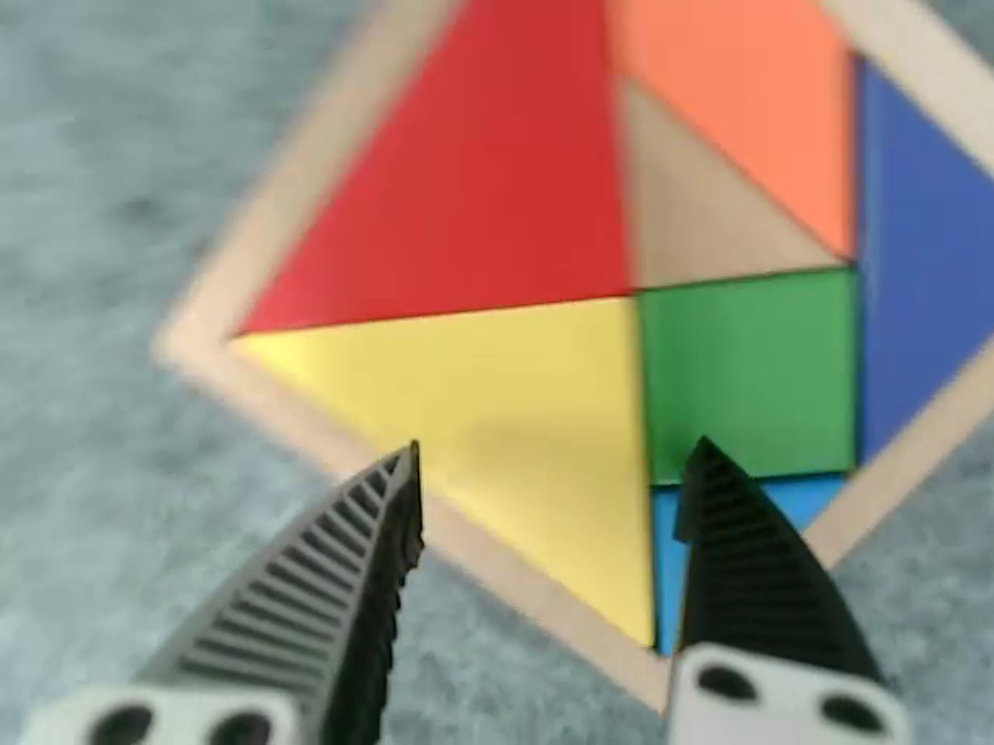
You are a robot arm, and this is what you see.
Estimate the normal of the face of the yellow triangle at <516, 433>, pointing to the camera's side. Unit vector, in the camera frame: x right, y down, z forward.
(0.01, 0.26, -0.97)

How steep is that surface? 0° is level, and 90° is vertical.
2°

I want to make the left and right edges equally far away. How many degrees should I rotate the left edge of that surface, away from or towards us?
turn it 2° away from us

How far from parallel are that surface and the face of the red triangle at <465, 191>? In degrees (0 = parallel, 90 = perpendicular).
1°

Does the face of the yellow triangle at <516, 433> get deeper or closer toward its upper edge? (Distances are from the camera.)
closer

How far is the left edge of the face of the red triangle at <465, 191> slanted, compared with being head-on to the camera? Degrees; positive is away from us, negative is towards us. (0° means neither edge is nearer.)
3

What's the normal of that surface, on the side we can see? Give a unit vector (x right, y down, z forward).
(-0.01, 0.25, -0.97)

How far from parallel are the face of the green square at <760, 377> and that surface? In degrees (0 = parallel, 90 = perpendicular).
2°

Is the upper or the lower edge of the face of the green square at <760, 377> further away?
lower

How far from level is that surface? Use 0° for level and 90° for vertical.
1°

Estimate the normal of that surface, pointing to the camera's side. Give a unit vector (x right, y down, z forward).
(0.00, 0.28, -0.96)

